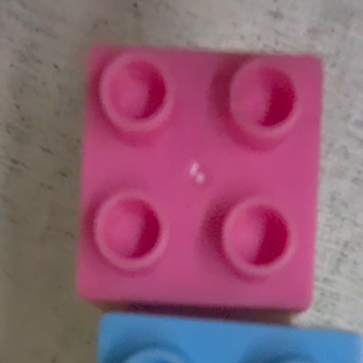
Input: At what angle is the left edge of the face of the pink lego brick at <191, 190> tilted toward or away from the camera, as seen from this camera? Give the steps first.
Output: Normal (right, down, forward): x=-0.07, y=-0.22, z=-0.97
Result: 3 degrees away from the camera.
